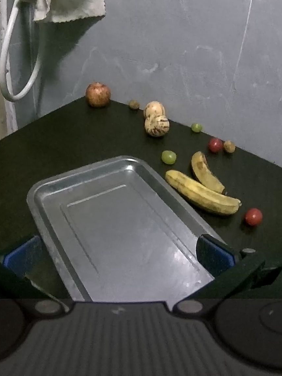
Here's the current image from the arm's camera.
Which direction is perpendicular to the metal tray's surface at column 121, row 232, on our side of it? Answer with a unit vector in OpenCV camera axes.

x=0.16, y=-0.71, z=-0.69

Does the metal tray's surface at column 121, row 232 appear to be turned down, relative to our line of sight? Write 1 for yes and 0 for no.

0

